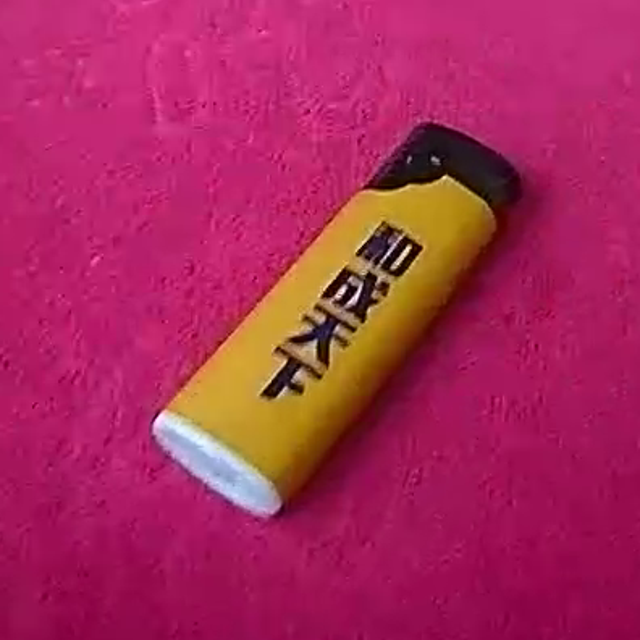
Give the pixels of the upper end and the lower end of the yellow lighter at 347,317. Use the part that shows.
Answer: 488,143 and 203,488
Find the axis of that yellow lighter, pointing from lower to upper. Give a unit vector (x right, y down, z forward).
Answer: (0.56, -0.66, 0.49)
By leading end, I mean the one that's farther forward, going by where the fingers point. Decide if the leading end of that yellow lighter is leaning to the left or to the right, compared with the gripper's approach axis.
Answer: Right
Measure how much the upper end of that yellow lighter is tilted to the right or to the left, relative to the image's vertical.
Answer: Right by 40 deg
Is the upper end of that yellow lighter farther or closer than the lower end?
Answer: Farther
